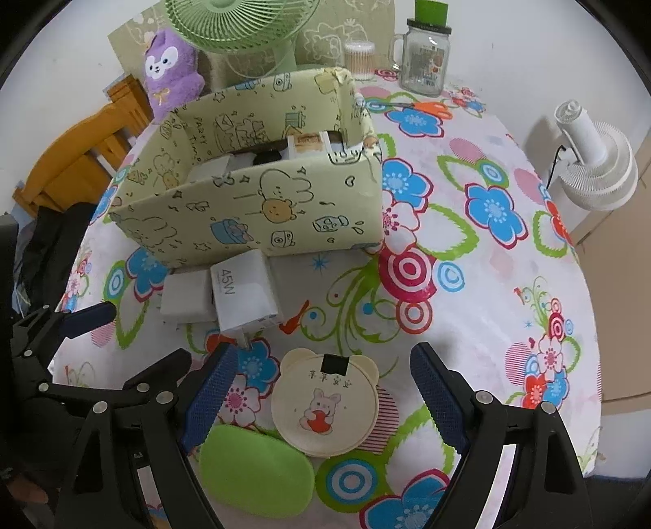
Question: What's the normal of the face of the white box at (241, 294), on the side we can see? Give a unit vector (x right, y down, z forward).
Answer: (-0.09, -0.43, -0.90)

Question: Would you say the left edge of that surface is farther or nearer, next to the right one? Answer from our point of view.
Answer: farther

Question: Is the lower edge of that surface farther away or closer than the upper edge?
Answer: closer

